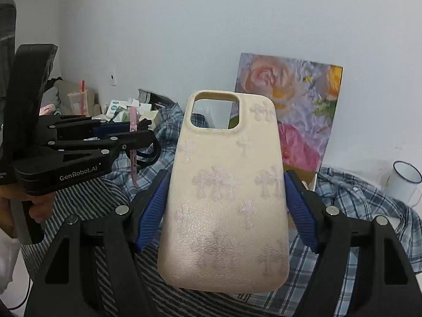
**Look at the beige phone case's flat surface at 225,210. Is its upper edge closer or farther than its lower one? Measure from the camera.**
farther

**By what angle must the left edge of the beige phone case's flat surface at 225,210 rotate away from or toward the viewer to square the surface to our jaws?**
turn it away from the viewer by 1 degree

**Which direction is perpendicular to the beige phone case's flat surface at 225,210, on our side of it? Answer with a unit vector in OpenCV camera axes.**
x=-0.04, y=-0.54, z=-0.84

